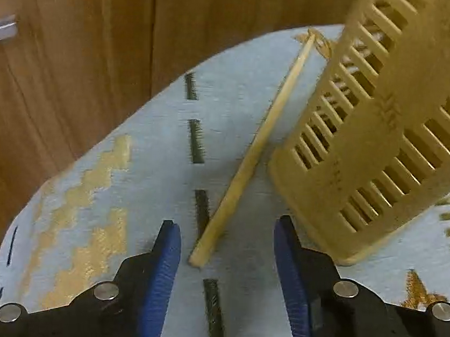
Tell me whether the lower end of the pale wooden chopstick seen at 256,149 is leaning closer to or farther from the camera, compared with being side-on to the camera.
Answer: Closer.
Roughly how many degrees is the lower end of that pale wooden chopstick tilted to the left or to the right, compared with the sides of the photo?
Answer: Left by 27 degrees.
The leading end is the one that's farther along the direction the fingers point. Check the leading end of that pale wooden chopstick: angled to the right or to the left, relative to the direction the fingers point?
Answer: Right.
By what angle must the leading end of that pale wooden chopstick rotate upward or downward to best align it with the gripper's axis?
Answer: Turn it down by 35 degrees.
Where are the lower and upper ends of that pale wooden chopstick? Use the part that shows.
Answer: 195,266 and 314,30
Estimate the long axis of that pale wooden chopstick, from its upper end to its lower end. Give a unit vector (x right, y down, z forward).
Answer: (-0.41, 0.73, -0.54)
